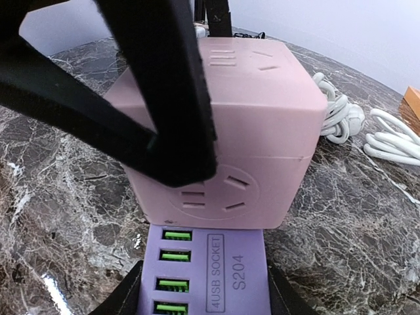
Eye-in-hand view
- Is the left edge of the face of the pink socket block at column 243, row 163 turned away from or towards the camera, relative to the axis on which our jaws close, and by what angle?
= 4 deg away
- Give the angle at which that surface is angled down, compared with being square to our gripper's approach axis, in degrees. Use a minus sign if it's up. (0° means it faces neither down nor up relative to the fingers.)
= 19
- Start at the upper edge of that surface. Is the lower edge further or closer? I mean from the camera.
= further
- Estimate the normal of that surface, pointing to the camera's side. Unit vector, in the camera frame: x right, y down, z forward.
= (-0.06, 0.69, -0.72)
